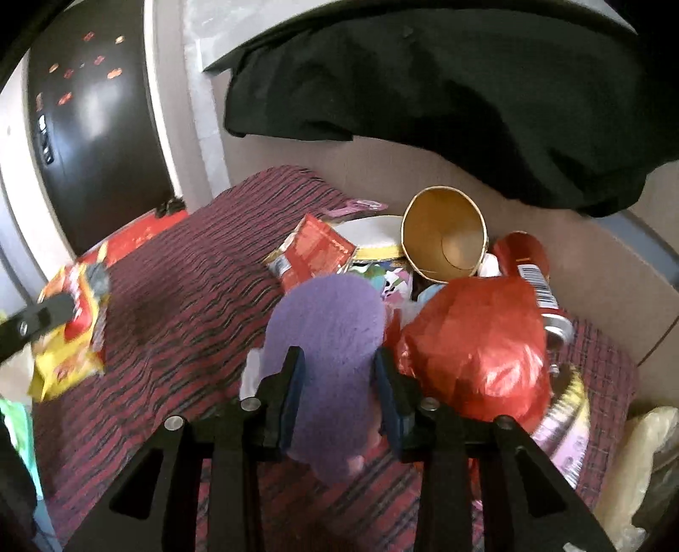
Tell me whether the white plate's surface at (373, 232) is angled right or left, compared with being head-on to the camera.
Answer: Left
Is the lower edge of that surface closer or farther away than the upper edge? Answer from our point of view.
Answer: Closer
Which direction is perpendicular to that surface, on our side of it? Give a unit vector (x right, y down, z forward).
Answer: (-0.15, -0.87, -0.47)
